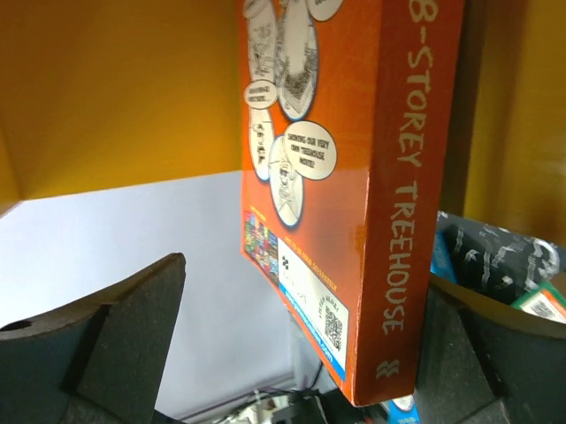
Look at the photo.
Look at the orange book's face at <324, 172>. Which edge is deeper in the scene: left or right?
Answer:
The left edge.
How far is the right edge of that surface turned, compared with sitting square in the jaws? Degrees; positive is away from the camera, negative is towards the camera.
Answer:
-68
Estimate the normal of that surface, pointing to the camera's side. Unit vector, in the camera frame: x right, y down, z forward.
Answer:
x=-0.93, y=0.11, z=-0.34
